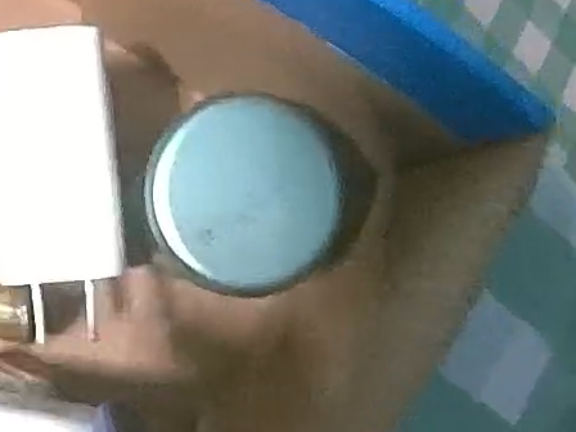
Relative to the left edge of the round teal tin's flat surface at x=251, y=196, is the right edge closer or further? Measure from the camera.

Further

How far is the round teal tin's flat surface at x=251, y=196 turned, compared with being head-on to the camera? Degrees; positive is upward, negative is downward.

4

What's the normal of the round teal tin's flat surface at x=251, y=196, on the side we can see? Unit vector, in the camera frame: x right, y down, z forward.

(0.21, -0.04, -0.98)

